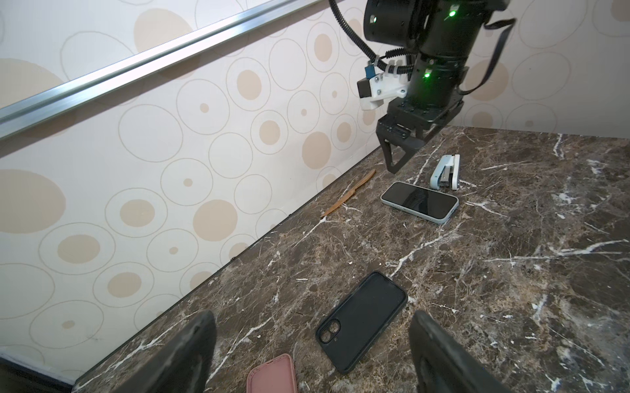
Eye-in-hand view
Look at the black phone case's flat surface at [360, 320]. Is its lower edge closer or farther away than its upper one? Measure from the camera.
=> closer
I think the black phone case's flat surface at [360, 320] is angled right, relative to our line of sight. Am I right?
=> no
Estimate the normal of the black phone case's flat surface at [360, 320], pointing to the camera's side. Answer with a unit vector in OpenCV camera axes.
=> [-0.33, -0.77, -0.55]
